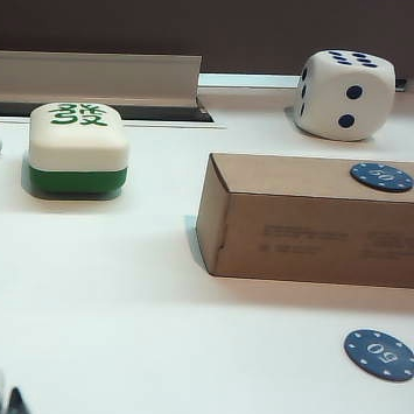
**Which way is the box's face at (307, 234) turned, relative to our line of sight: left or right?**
right

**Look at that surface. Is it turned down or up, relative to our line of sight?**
down

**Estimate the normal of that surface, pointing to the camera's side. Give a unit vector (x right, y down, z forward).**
(0.19, 0.47, -0.86)

